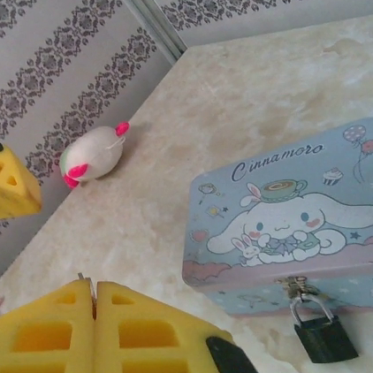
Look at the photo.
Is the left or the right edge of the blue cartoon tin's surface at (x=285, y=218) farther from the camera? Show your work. Normal (right, down, forward): x=-0.53, y=-0.57, z=-0.63
Result: Left.
